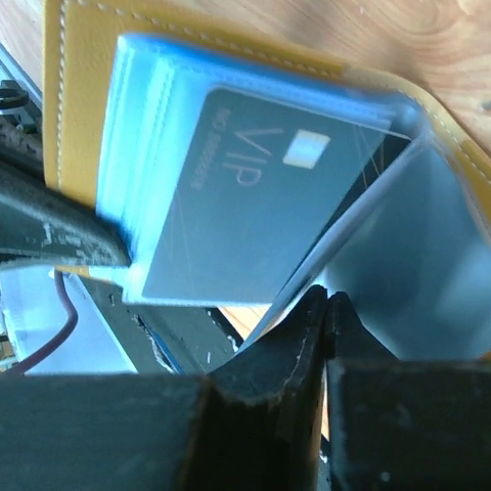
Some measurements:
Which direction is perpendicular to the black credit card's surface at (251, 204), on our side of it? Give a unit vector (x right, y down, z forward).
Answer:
(0.16, 0.73, -0.66)
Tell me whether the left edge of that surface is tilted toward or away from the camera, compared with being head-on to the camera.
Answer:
Toward.
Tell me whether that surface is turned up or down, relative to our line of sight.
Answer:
Down.
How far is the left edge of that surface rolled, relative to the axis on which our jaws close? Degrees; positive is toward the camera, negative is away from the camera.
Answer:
18
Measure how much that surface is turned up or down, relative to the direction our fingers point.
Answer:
0°.
